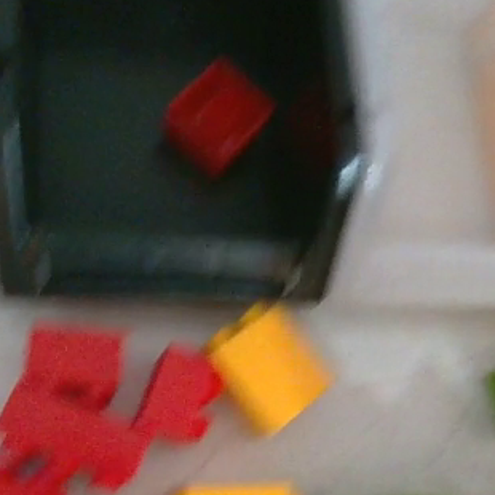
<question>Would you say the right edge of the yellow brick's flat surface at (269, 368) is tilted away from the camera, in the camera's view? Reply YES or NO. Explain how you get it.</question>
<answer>Normal (right, down, forward): [0.23, -0.34, -0.91]
Result: YES</answer>
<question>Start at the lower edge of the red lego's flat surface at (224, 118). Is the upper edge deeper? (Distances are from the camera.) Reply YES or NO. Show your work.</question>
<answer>Normal (right, down, forward): [0.13, -0.28, -0.95]
Result: YES</answer>
